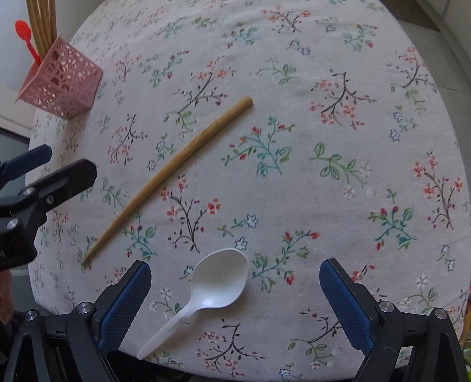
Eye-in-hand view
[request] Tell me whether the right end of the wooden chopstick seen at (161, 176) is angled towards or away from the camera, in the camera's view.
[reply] towards
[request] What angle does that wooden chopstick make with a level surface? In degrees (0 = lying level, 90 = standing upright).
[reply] 1°
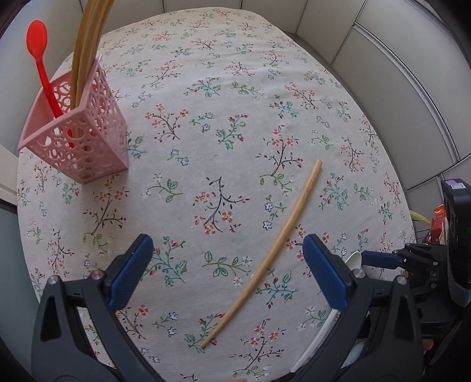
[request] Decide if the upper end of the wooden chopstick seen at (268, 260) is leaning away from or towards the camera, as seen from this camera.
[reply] away
